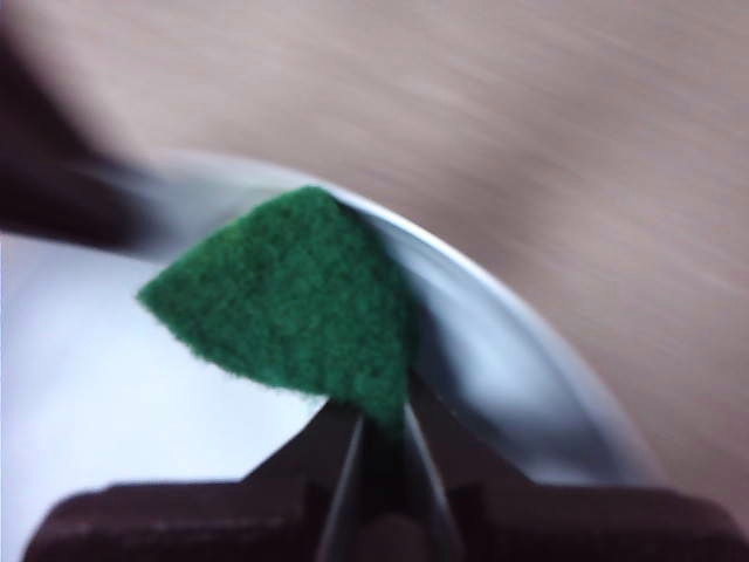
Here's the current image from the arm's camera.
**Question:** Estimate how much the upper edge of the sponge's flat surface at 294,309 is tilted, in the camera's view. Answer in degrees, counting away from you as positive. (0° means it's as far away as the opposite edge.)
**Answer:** 15

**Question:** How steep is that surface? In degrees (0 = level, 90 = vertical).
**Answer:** 12°

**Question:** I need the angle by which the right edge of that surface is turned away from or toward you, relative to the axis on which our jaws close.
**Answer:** 2° away

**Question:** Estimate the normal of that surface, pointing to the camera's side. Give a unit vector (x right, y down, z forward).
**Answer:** (0.04, -0.31, -0.95)

